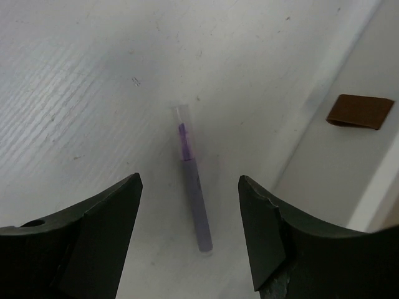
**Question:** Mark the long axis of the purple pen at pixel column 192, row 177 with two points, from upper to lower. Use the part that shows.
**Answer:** column 179, row 105 and column 205, row 252

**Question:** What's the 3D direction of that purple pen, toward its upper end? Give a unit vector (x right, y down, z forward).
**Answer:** (-0.17, -0.98, -0.11)

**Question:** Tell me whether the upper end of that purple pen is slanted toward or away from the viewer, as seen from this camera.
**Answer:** Toward.

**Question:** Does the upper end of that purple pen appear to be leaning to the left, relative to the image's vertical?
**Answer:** Yes.

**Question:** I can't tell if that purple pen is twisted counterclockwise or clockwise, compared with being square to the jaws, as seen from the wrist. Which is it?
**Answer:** CCW.

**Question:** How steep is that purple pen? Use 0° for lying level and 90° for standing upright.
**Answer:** 4 deg.

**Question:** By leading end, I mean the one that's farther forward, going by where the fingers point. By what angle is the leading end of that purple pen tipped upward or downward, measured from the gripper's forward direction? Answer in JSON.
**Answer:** {"direction": "up", "degrees": 47}

